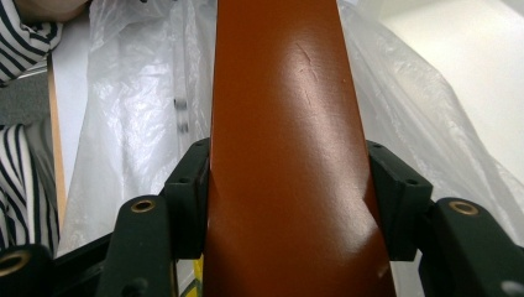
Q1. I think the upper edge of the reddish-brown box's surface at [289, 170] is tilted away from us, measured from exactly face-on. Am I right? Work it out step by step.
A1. Normal (right, down, forward): [0.00, -0.41, -0.91]
Result: Yep.

